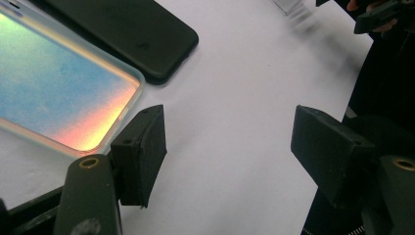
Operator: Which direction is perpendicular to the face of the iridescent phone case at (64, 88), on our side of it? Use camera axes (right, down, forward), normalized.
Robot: (0.43, -0.42, -0.80)
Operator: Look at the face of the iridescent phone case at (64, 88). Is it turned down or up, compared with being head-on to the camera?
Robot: up
